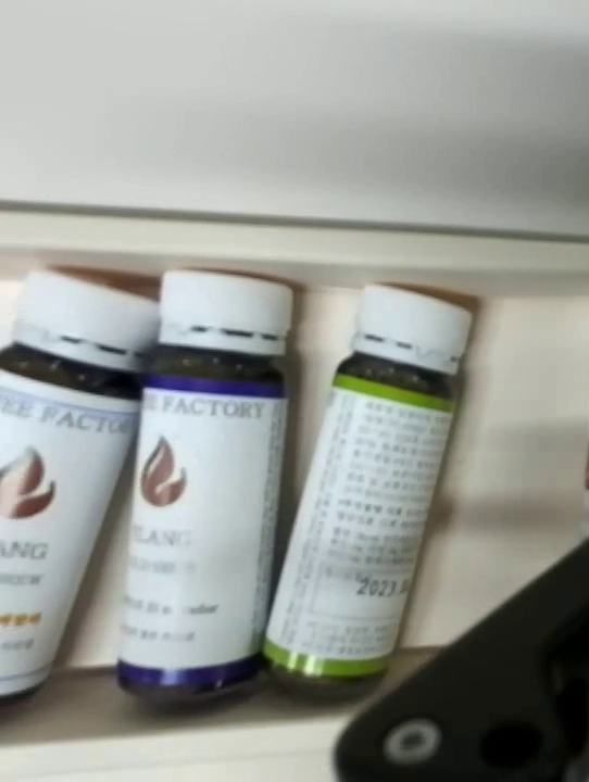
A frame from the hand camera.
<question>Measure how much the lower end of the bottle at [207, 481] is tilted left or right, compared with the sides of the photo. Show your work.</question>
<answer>Ends: lower [177, 702]; upper [236, 275]
Result: 8° left</answer>
